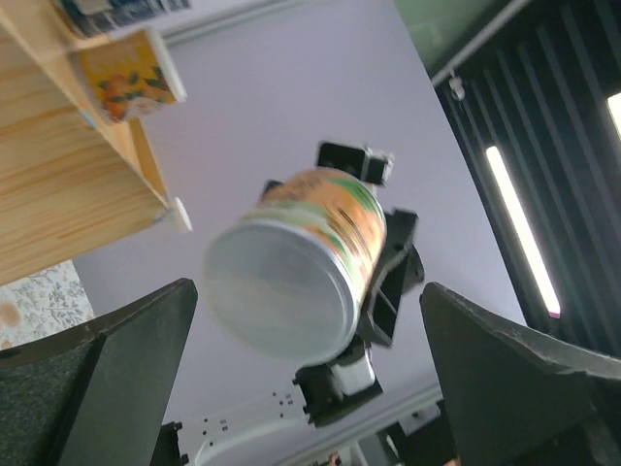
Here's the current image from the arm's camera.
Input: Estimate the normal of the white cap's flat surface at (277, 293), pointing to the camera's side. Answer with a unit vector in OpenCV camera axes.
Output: (-0.31, 0.36, -0.88)
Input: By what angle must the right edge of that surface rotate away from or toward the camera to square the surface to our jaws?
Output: turn it away from the camera by 18 degrees
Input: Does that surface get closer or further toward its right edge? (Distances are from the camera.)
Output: closer
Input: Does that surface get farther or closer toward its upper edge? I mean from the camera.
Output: closer
